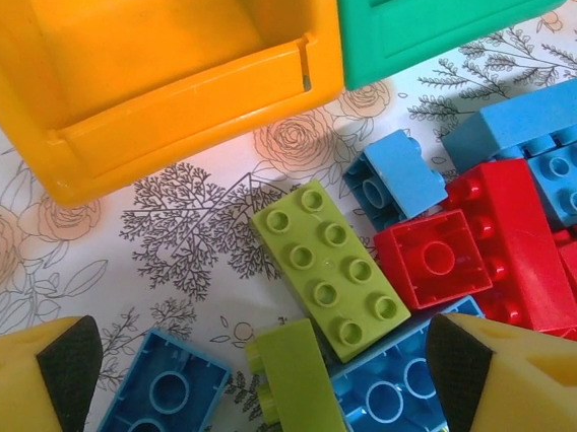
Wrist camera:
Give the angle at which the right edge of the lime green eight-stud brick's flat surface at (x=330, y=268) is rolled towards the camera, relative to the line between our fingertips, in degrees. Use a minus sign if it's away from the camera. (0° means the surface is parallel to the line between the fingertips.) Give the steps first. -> Normal (right, down, forward): [0.11, -0.23, -0.97]
Line between the fingertips: [1.00, -0.02, 0.07]
Result: -3
